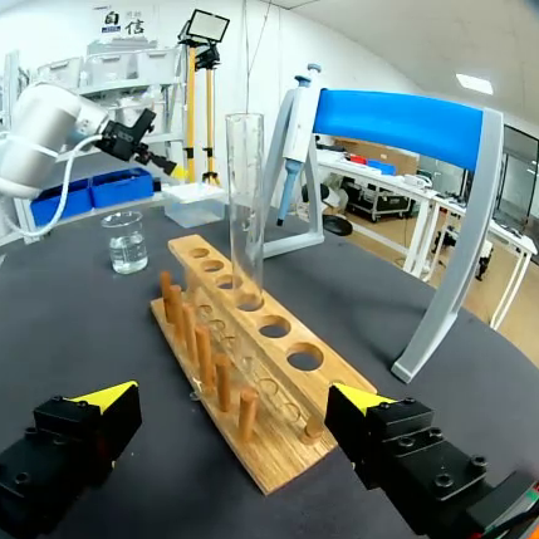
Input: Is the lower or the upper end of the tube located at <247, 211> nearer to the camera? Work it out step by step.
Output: Ends: upper <241, 113>; lower <251, 310>
Axis, lower to upper (right, down, forward): [0.01, -0.84, -0.54]
Result: Upper.
